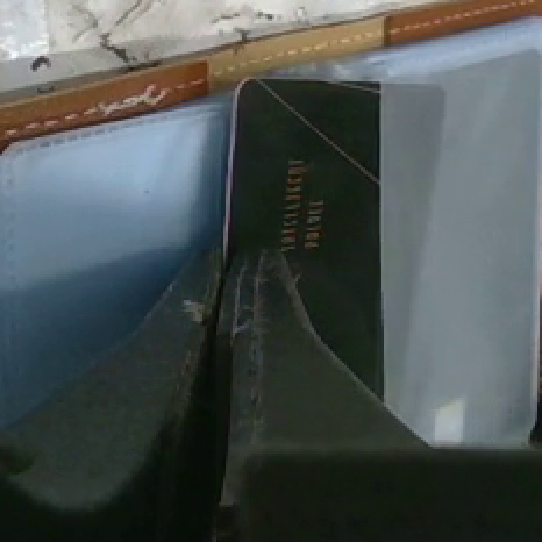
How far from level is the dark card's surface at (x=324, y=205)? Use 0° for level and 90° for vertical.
3°

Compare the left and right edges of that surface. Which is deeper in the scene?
right

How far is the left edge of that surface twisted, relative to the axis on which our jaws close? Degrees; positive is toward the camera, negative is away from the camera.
37

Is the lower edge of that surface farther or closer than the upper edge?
farther

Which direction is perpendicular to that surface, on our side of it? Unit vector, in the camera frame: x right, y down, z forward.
x=0.61, y=0.31, z=-0.73

